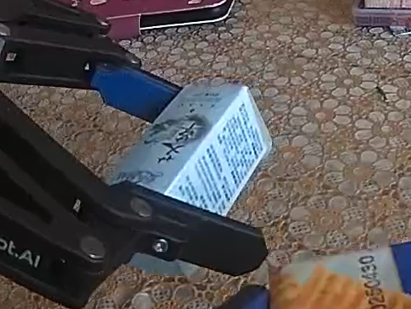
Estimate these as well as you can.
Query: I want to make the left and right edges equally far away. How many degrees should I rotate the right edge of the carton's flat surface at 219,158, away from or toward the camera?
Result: turn it 52 deg toward the camera
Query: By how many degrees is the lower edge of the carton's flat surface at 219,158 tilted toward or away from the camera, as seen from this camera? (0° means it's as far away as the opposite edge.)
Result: 6 deg toward
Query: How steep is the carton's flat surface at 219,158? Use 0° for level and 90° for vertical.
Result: 75 deg
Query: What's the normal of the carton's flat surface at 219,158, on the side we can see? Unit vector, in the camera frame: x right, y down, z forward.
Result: [0.77, -0.07, -0.63]
